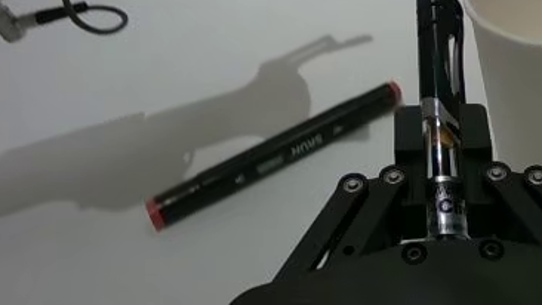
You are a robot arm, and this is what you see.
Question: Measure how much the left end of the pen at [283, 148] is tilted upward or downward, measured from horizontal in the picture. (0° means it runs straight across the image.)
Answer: 27 degrees down

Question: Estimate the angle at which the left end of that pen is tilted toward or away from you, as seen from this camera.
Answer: 11 degrees toward

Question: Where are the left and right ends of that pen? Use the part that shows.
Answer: [149, 217] and [399, 88]

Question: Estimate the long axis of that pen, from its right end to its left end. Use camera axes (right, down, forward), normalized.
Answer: (-0.89, 0.42, -0.16)

